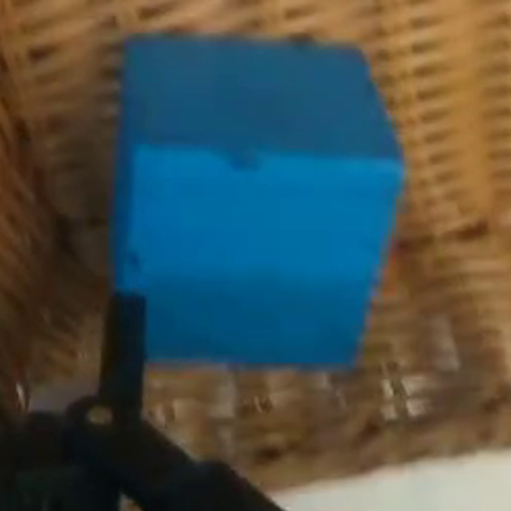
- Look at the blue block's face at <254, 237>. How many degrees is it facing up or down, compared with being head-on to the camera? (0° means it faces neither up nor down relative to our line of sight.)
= down by 31 deg
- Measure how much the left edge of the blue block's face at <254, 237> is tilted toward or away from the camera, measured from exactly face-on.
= toward the camera by 6 deg
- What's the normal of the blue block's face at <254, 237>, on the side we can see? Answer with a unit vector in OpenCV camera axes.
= (0.09, 0.53, -0.85)
